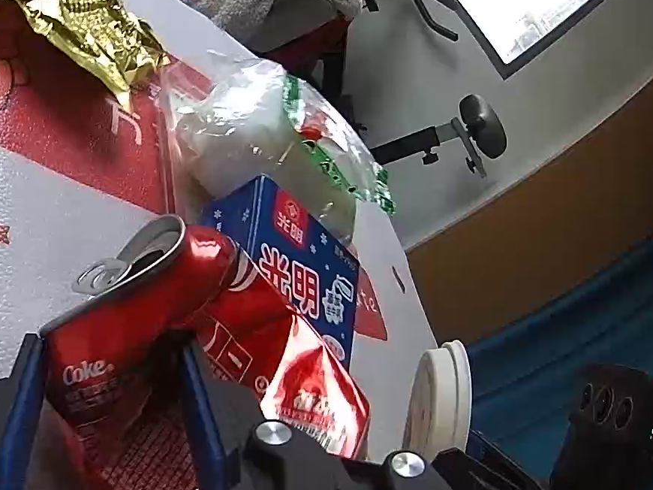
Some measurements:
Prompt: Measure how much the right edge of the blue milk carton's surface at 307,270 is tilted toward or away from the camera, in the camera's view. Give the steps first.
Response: Normal (right, down, forward): (0.82, -0.32, -0.47)
Result: Away from the camera by 57°.

